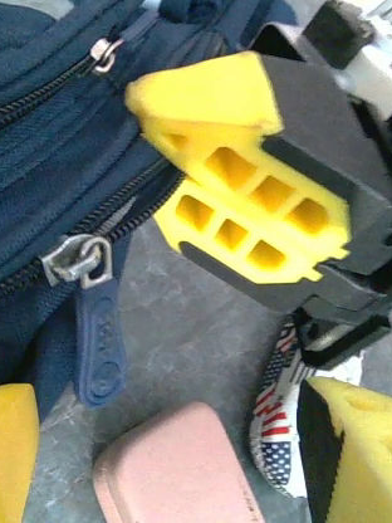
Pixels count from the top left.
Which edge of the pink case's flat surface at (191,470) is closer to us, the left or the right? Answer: Left.
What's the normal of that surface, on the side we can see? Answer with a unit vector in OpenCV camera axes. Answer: x=0.57, y=-0.38, z=-0.73
